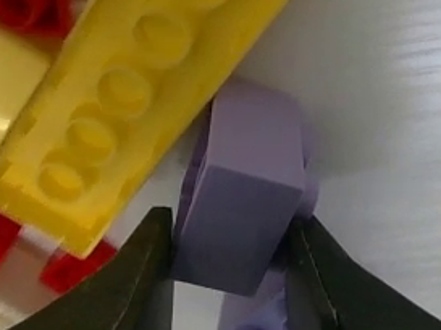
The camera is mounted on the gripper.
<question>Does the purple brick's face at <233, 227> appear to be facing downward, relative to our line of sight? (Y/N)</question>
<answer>Y</answer>
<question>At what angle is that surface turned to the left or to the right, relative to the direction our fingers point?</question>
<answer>To the left by 3 degrees</answer>
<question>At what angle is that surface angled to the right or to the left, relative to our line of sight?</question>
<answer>To the left by 4 degrees</answer>
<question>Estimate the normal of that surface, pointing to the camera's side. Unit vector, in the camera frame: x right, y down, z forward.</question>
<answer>(-0.06, 0.62, -0.79)</answer>
